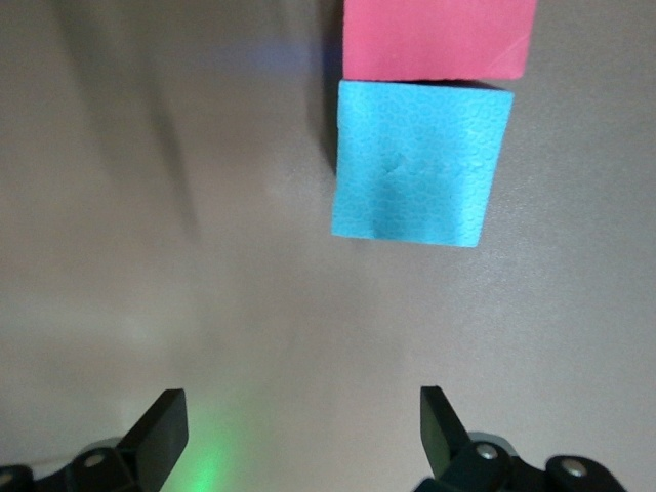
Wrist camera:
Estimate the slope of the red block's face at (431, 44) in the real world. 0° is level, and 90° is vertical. 2 deg
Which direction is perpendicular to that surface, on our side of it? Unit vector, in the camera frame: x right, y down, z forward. x=-0.10, y=0.45, z=-0.89
